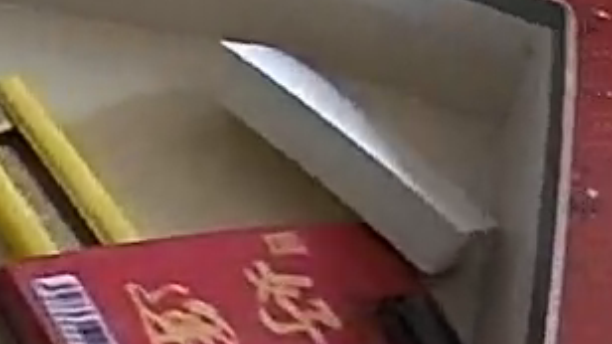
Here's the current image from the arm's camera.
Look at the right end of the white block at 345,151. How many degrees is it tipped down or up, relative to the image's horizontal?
down by 40 deg

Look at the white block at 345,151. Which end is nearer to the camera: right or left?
the right end

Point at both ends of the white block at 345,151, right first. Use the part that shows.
468,260 and 215,49

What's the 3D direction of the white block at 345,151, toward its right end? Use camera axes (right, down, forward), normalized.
(0.71, 0.64, -0.28)

